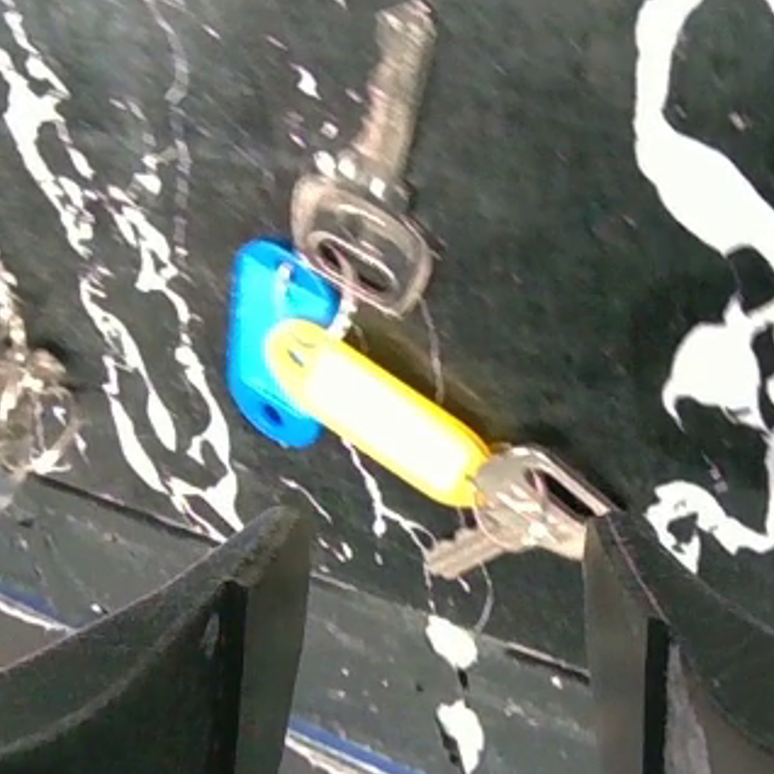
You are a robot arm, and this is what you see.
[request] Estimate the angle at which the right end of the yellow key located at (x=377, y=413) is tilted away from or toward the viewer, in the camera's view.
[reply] Toward by 7°.
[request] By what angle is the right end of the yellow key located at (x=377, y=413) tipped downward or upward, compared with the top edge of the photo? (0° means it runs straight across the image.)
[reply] Down by 37°.
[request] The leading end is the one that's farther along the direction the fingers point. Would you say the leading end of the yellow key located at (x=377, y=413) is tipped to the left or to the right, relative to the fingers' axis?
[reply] Left.
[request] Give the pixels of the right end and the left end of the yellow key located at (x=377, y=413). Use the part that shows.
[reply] (x=482, y=492) and (x=269, y=333)
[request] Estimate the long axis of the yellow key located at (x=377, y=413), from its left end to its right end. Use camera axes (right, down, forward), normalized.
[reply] x=0.79, y=0.59, z=-0.14
